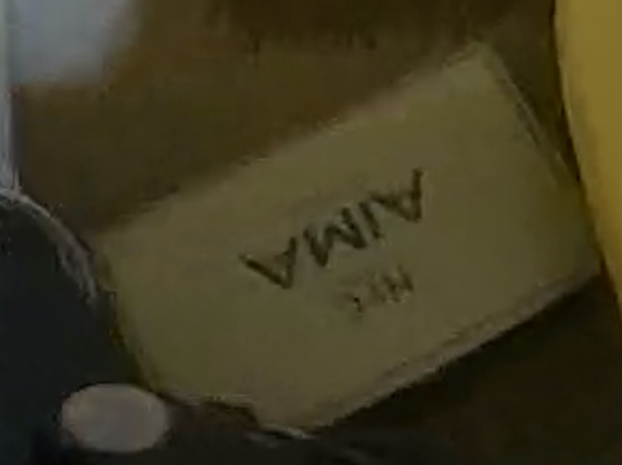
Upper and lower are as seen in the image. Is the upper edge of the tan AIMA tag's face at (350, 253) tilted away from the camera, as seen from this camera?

yes

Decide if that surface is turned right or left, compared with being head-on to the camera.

right

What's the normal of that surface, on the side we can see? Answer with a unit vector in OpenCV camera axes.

(0.11, -0.22, -0.97)

